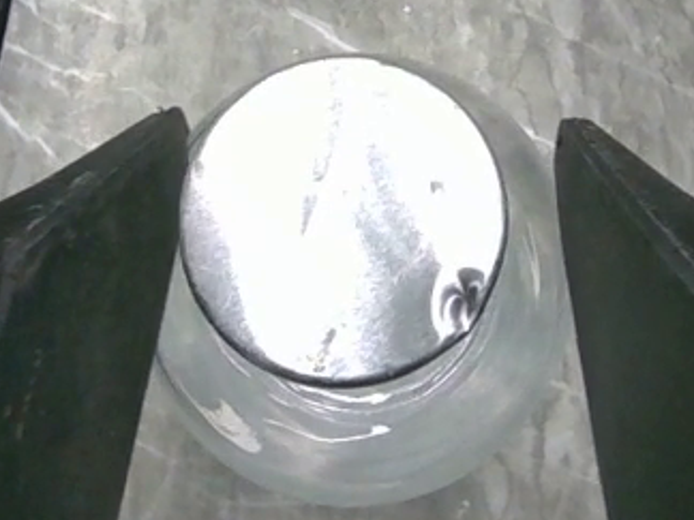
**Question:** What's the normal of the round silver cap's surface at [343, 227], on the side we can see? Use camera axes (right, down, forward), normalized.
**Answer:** [-0.06, -0.06, -1.00]

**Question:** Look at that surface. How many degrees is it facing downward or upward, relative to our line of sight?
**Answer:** 5 degrees upward

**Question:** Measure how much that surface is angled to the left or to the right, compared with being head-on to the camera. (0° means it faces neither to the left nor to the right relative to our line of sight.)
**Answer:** 4 degrees to the left

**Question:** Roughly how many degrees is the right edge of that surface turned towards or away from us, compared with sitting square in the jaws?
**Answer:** 0 degrees

